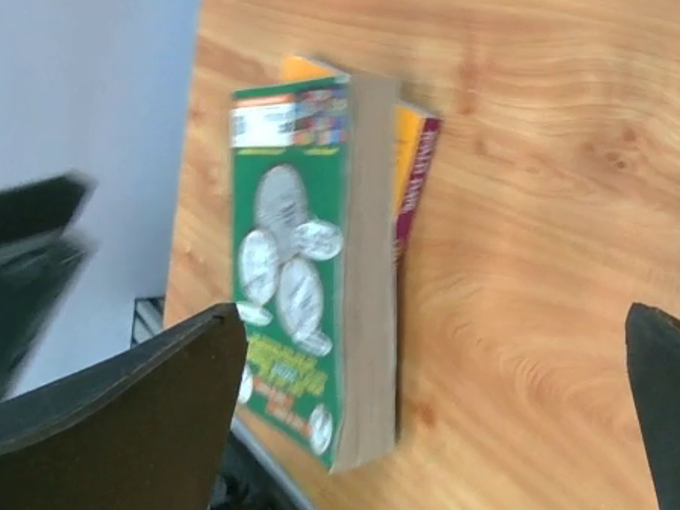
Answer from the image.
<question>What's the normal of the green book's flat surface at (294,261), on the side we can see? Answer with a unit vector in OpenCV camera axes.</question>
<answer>x=-0.83, y=0.06, z=-0.56</answer>
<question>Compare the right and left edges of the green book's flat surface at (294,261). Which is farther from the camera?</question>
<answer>left</answer>
